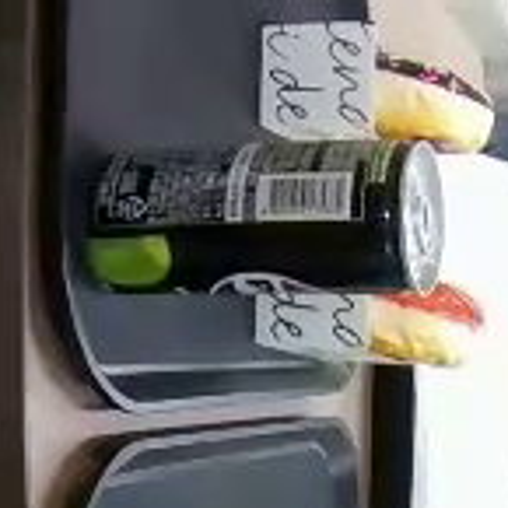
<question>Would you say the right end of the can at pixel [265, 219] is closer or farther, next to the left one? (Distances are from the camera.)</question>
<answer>Closer</answer>
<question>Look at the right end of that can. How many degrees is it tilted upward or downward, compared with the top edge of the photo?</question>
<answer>0°</answer>
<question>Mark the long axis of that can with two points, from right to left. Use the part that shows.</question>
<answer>[443, 223] and [87, 224]</answer>
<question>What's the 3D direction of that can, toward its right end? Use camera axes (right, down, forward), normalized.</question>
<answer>(0.92, 0.00, -0.39)</answer>
